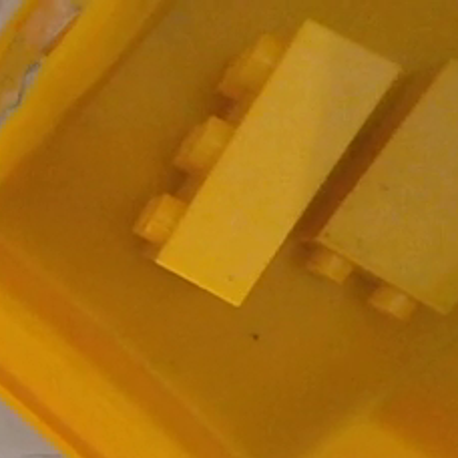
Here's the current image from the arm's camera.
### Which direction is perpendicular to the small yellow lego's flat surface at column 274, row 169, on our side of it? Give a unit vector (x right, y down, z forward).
(0.27, 0.09, -0.96)

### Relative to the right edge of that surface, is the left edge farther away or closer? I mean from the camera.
Closer.

